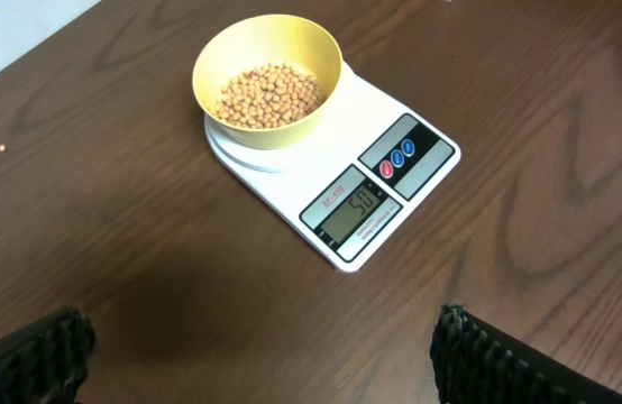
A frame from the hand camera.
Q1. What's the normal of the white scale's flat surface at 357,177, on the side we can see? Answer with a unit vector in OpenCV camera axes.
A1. x=0.08, y=-0.36, z=-0.93

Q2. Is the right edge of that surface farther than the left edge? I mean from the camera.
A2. yes

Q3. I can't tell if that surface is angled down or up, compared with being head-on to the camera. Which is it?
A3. up

